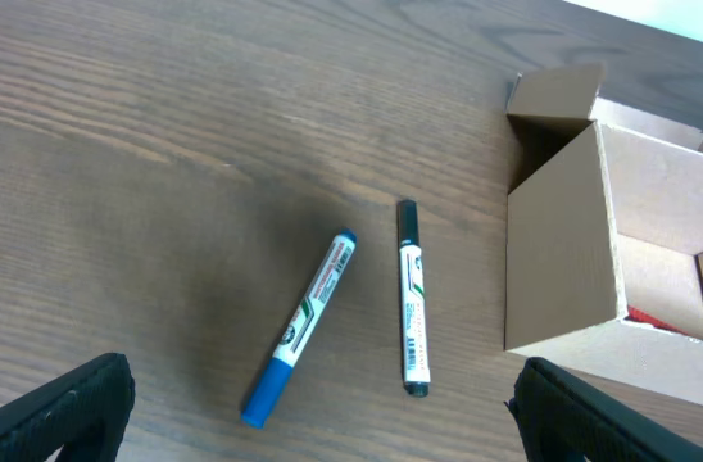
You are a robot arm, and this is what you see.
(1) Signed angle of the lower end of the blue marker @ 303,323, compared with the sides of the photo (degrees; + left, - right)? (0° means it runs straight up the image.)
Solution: 27
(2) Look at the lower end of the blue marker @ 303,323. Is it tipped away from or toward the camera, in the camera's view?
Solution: toward the camera
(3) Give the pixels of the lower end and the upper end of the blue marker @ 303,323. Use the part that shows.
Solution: 250,425 and 350,231
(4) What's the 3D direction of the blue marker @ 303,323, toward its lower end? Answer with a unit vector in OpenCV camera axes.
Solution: x=-0.40, y=0.79, z=-0.47
